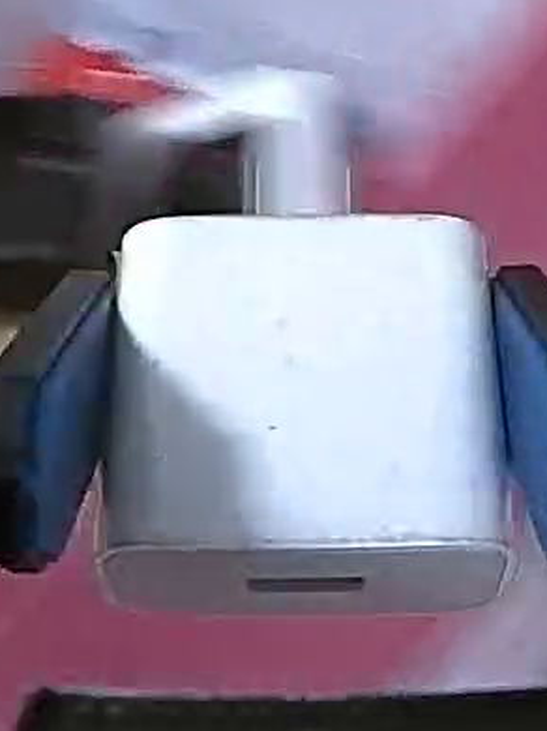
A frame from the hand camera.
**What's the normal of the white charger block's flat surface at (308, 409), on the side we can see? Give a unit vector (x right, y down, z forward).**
(-0.08, -0.38, -0.92)

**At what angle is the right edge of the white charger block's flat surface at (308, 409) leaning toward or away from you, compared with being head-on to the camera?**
3 degrees toward

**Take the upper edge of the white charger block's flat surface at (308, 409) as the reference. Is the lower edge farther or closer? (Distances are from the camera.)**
Closer

